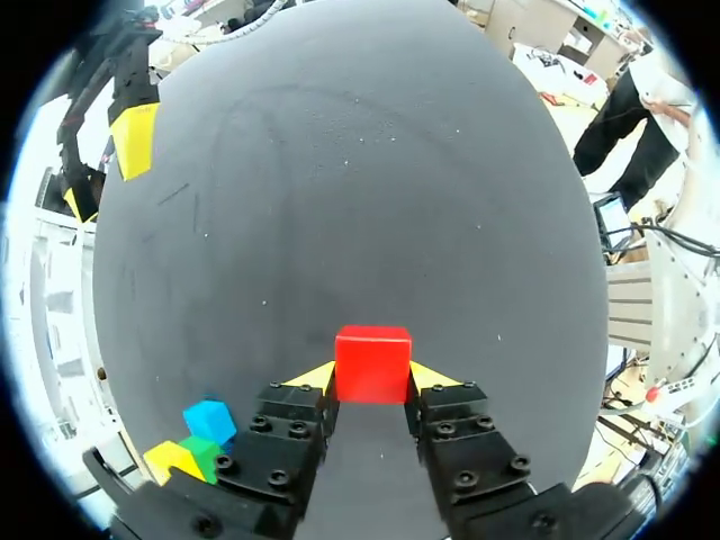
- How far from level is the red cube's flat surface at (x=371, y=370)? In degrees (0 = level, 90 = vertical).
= 2°
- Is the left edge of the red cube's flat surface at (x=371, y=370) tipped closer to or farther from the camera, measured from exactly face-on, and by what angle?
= 3° farther
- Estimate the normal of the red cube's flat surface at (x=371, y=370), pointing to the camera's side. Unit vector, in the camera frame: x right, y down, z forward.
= x=-0.10, y=-0.08, z=-0.99
